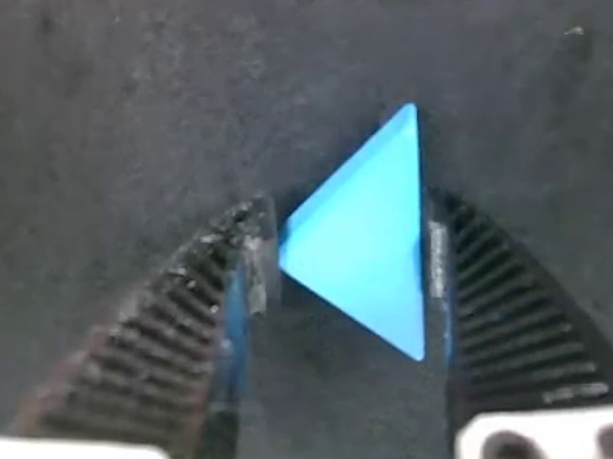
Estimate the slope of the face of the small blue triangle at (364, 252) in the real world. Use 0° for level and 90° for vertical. 21°
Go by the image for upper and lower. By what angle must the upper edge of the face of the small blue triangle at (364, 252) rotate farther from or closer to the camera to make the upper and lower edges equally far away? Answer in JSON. {"turn": "farther", "degrees": 18}
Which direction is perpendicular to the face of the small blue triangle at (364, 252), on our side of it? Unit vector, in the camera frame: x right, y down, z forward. x=-0.07, y=0.27, z=-0.96
